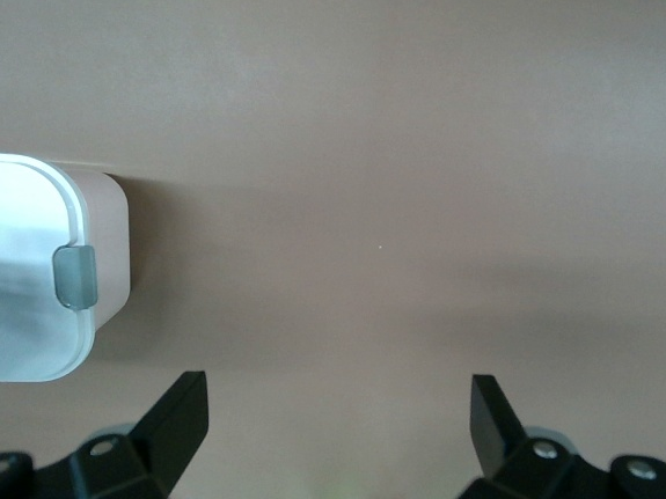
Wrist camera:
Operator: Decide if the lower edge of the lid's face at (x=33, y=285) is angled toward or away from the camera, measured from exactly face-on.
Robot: Away from the camera.
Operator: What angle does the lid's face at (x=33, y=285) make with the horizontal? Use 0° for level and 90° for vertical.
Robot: 2°.
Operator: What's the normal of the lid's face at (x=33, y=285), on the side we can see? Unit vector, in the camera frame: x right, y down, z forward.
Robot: [-0.03, 0.20, -0.98]
